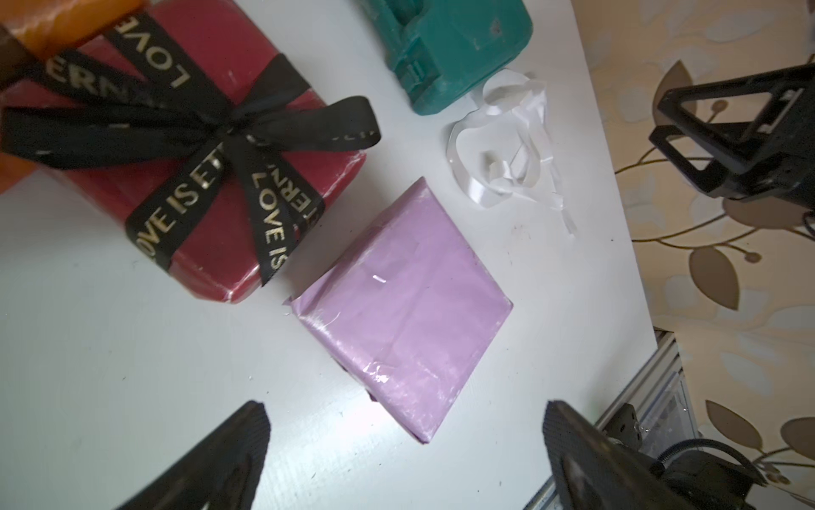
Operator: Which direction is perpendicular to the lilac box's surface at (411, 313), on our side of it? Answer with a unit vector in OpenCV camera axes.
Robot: [0.47, -0.08, -0.88]
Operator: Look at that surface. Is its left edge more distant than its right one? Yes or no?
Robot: no
